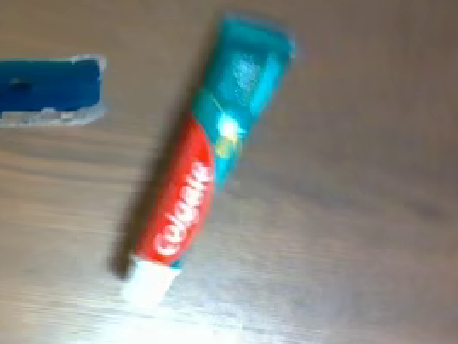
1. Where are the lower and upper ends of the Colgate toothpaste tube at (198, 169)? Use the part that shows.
(135, 302) and (266, 23)
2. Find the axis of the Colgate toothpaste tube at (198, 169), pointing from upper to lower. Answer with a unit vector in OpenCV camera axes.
(-0.39, 0.92, -0.04)
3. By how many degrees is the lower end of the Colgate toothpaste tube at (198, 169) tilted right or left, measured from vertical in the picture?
25° left.
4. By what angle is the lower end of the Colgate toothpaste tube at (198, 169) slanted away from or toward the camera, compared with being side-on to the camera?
2° toward the camera.
